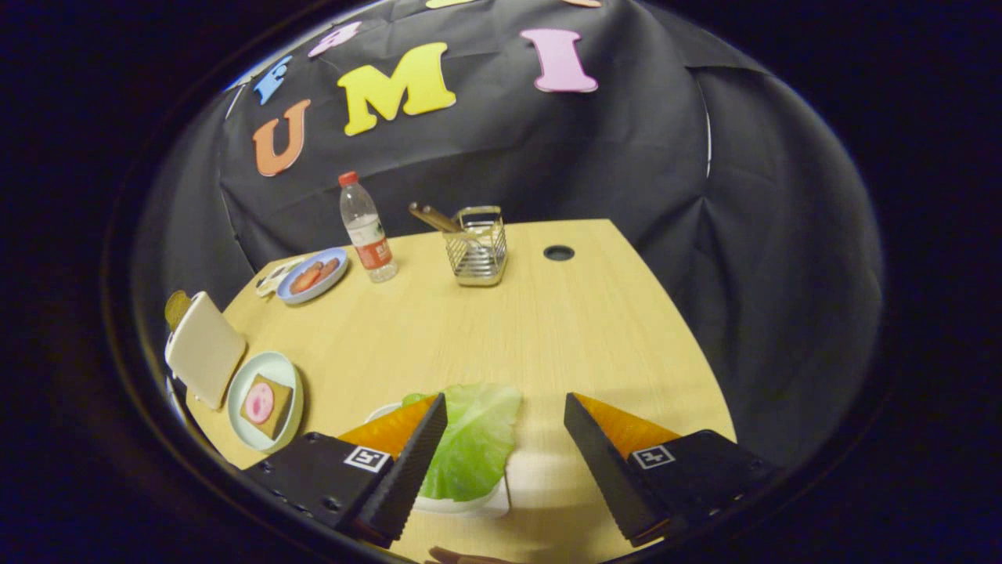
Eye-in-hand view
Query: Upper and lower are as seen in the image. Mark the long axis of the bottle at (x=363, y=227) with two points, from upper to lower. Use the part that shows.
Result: (x=346, y=173) and (x=386, y=280)
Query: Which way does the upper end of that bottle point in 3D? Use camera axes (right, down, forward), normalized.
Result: (-0.13, -0.82, -0.56)
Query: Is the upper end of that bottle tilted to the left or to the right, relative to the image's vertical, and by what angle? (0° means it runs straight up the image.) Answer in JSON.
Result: {"direction": "left", "degrees": 21}
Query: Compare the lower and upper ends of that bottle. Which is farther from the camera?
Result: lower
